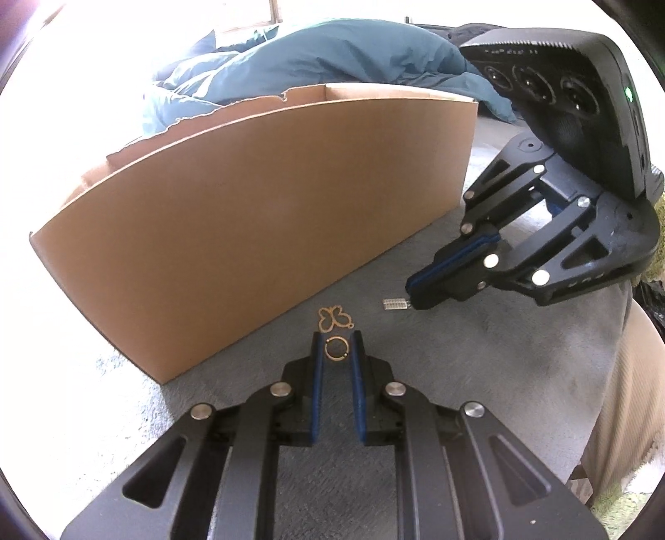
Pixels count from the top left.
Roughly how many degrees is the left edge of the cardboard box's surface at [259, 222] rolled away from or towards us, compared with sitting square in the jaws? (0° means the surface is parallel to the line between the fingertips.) towards by 36°
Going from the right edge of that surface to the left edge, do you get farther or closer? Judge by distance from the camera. closer
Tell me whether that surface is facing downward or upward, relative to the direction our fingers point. down
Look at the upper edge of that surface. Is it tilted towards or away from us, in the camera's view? towards
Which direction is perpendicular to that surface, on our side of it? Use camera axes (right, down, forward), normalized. [0.59, 0.55, -0.60]
